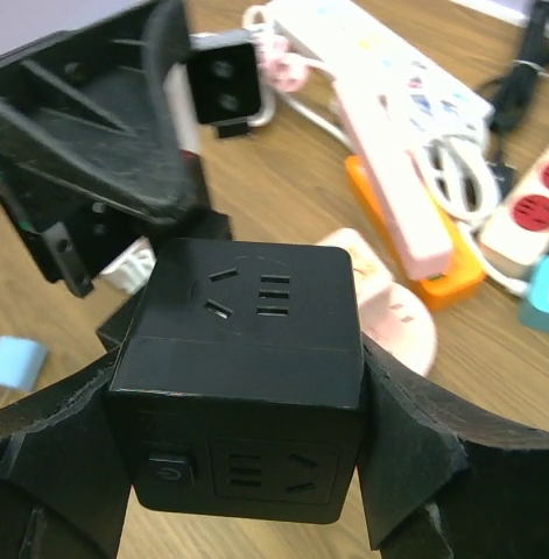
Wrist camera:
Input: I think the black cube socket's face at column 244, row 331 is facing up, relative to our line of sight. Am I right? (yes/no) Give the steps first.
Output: Normal (right, down, forward): (0.02, -0.73, -0.68)
Result: Yes.
